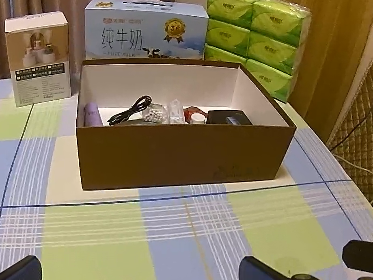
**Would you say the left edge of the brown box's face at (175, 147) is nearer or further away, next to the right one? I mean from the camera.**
nearer

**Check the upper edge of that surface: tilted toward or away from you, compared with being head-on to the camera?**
toward

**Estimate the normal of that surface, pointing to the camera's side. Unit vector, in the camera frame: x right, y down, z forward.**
(0.23, 0.61, -0.76)

